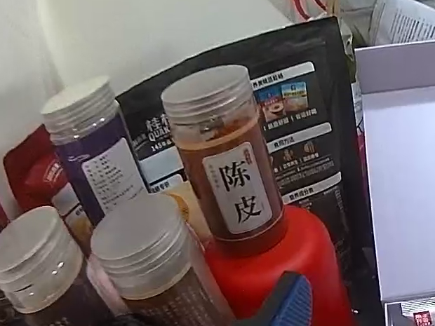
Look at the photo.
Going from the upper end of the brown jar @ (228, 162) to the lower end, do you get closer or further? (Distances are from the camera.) further
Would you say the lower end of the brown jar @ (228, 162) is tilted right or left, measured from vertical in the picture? right
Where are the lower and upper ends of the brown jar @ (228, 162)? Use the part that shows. (260, 252) and (202, 70)
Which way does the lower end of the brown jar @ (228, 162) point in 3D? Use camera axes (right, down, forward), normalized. (0.30, 0.88, 0.38)
